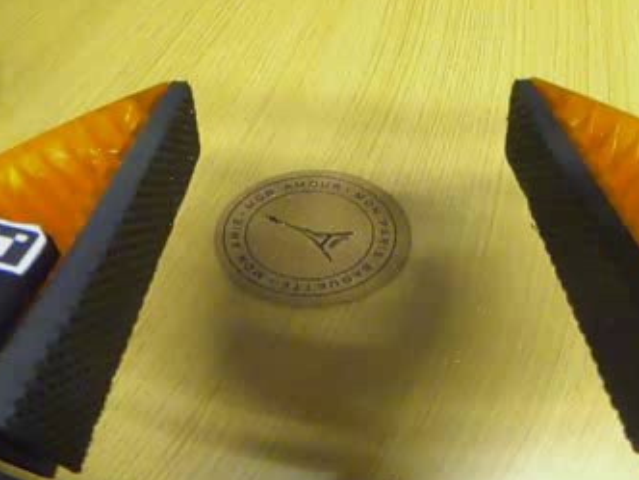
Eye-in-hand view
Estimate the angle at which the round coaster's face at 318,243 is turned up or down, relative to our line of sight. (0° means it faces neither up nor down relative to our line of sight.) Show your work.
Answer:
Normal (right, down, forward): (-0.10, -0.37, -0.93)
Result: 21° up
